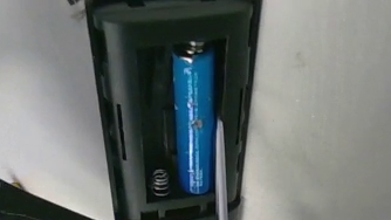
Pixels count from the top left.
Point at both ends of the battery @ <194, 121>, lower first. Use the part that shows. <196, 194> and <192, 42>
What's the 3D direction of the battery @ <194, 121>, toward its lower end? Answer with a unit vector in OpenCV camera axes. x=0.01, y=0.85, z=0.53
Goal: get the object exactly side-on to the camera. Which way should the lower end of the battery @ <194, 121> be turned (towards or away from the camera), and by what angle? Turn it 34 degrees towards the camera
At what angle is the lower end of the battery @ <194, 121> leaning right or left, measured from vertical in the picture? 1 degree right
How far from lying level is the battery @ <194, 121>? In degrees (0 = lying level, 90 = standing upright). 1 degree
